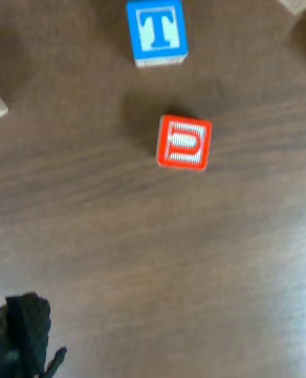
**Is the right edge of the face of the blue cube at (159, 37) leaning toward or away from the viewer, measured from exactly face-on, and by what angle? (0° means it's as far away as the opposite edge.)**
Away by 2 degrees.

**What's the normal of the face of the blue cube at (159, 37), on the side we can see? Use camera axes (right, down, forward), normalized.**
(0.02, 0.22, -0.98)

